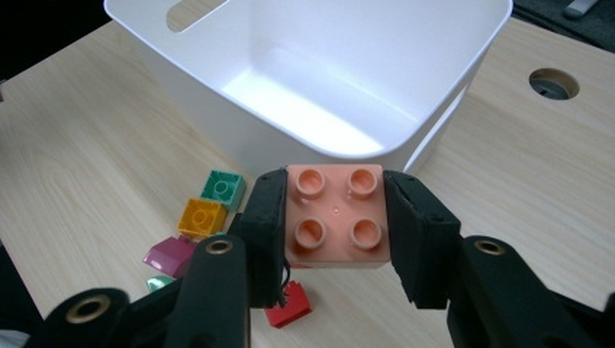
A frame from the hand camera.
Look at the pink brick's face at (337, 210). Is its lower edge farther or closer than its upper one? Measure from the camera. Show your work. Normal (right, down, forward): [-0.05, -0.46, -0.88]
Result: Closer
